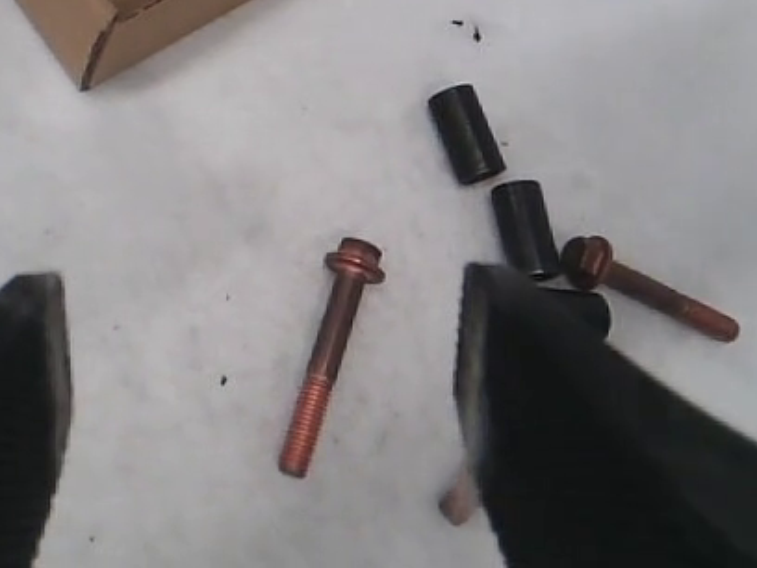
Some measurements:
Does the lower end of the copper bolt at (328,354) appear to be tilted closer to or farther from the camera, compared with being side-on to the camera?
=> Closer to the camera.
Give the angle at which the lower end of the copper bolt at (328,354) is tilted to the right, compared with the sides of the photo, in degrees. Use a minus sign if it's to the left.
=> -16
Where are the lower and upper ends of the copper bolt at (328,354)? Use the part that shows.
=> (293,477) and (361,240)
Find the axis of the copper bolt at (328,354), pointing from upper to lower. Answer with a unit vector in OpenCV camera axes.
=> x=-0.27, y=0.91, z=-0.31
